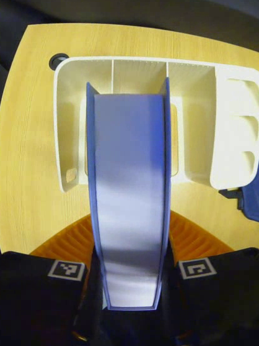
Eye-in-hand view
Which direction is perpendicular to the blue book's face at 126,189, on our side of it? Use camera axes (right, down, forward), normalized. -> (-0.01, 0.16, -0.99)
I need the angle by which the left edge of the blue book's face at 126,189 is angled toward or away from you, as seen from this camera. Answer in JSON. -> {"direction": "away", "degrees": 2}
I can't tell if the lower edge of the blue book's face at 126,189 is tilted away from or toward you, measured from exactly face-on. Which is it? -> away
